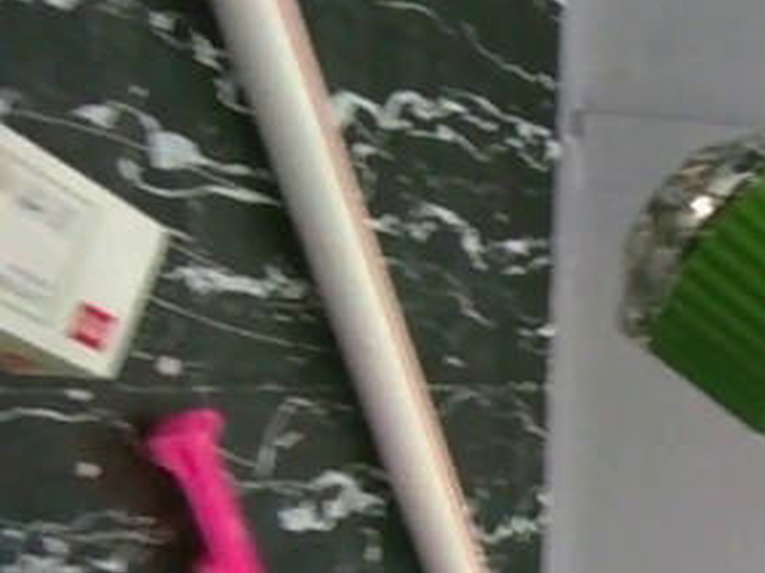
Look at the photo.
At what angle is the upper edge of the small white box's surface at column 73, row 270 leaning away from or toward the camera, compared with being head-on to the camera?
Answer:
Toward the camera by 6 degrees.
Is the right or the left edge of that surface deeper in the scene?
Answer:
The right edge.
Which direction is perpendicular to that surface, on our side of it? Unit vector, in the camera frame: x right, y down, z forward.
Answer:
[0.82, 0.08, -0.57]
